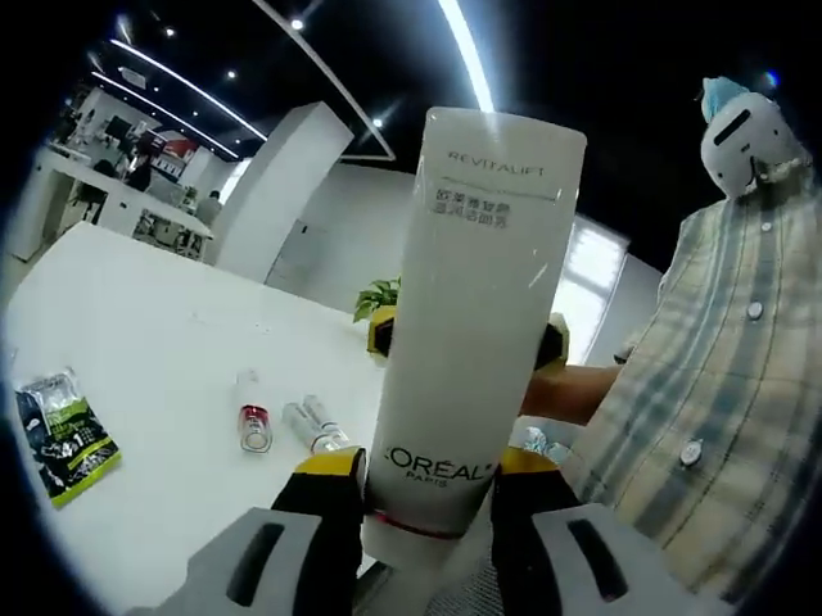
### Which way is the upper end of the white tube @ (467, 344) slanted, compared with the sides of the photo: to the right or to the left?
To the right

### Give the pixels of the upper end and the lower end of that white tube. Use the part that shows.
(511, 114) and (398, 567)

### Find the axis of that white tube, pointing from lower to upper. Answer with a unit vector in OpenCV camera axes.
(0.22, -0.98, -0.04)

